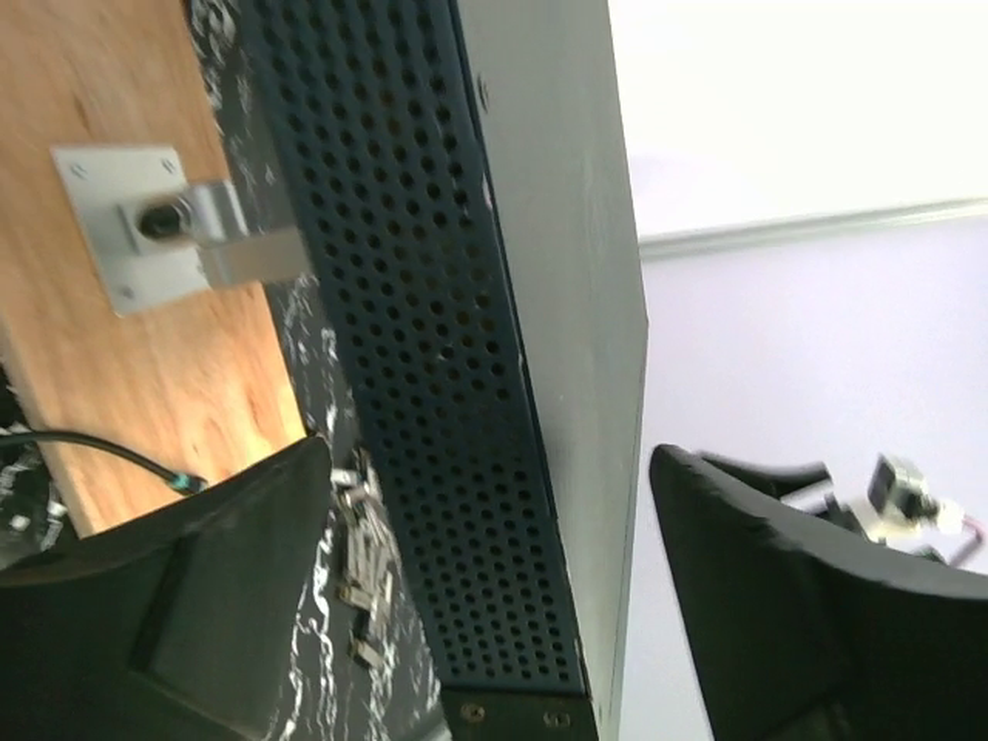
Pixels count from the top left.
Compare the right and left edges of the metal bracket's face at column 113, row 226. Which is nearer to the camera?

left

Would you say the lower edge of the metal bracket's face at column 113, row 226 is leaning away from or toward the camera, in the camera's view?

toward

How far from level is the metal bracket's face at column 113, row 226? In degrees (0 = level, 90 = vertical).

1°

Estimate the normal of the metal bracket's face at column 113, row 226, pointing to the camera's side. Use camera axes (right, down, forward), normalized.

(0.96, -0.10, -0.26)

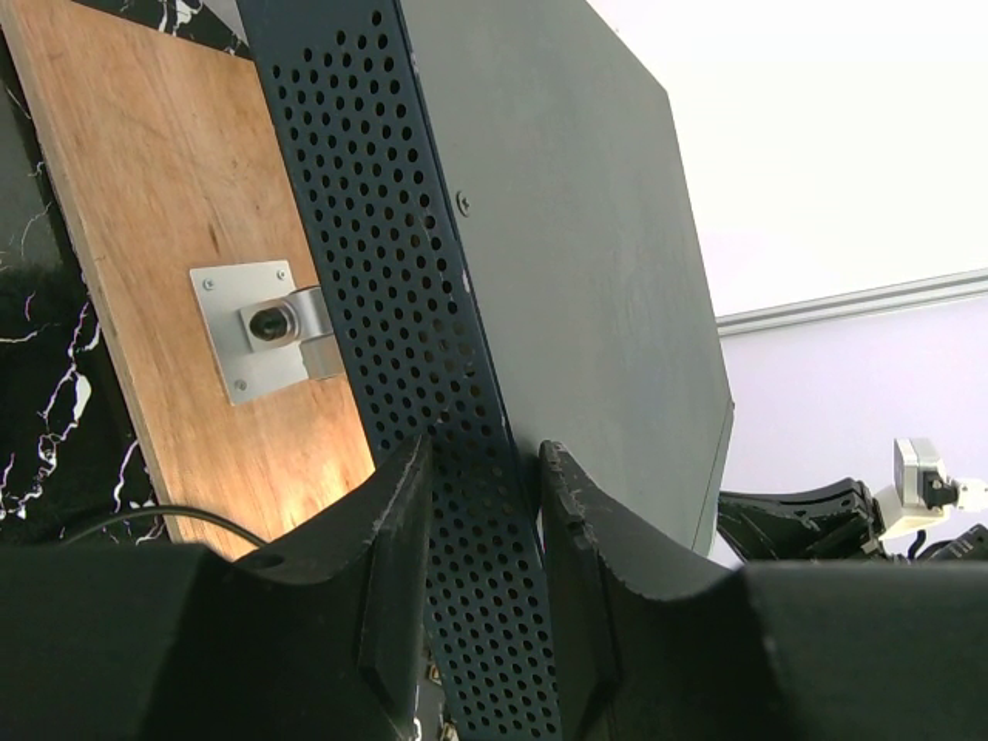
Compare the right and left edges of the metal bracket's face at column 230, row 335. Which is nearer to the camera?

left

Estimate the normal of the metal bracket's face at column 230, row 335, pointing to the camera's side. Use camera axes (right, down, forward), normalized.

(0.90, -0.17, -0.41)

